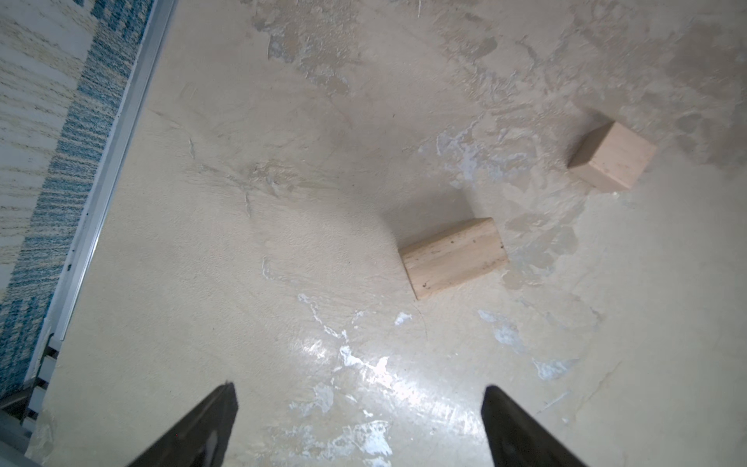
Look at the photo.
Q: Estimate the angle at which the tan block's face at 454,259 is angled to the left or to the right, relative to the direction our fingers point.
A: 8 deg left
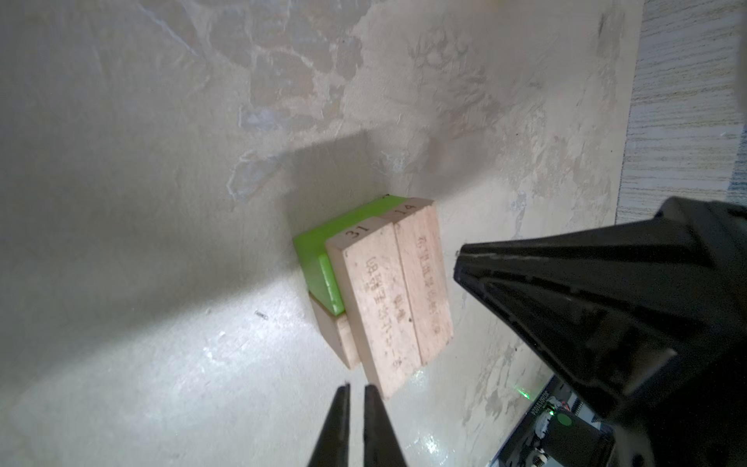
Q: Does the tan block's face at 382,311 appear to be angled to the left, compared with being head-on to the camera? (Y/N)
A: N
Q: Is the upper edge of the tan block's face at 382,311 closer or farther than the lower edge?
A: Closer
